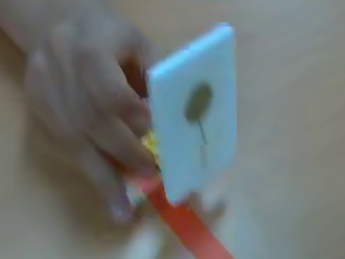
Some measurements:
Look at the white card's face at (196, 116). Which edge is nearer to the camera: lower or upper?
Upper

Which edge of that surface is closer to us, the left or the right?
Left

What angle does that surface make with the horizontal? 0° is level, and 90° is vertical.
78°

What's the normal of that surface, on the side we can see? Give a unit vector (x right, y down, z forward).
(0.70, 0.39, -0.60)

